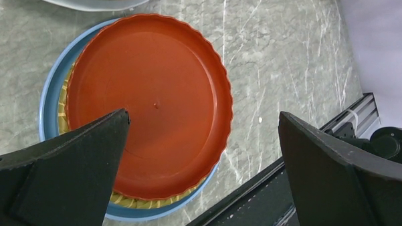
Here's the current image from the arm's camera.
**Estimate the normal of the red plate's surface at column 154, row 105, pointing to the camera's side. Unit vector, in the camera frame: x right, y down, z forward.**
[0.60, -0.03, -0.80]

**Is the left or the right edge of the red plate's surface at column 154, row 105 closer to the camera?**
the left edge

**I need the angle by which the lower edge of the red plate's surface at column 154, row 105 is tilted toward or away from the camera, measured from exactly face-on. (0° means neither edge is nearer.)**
3° toward the camera

